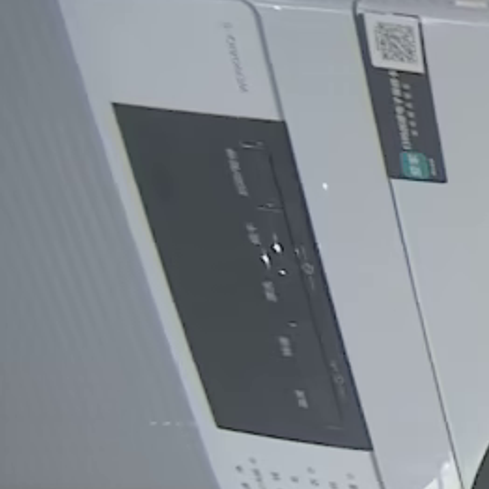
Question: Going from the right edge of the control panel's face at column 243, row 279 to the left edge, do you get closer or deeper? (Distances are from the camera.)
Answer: deeper

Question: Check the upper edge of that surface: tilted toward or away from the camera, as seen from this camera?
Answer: toward

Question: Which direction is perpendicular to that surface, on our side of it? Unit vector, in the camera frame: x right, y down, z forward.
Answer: [-0.66, 0.31, -0.69]

